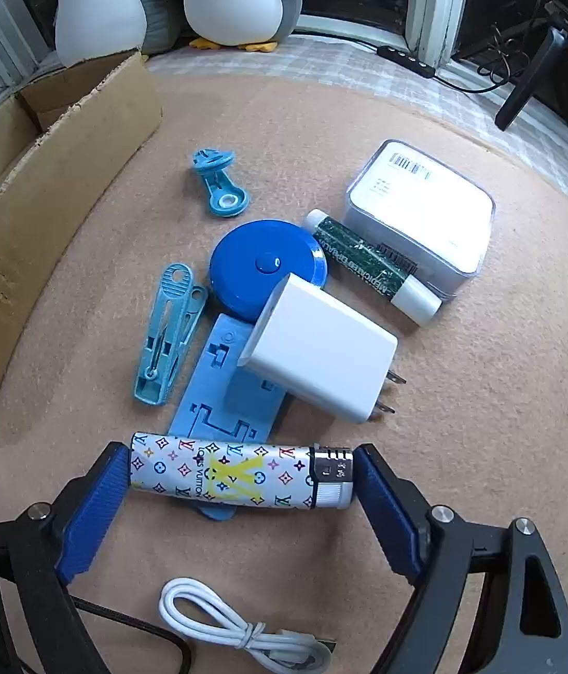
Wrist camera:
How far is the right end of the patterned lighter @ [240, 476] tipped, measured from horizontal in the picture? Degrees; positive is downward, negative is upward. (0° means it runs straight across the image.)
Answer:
6
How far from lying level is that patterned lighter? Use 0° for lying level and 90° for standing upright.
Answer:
3 degrees
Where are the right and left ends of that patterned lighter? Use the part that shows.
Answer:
[353, 484] and [127, 459]
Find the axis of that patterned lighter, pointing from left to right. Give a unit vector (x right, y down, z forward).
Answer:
(1.00, 0.09, 0.04)
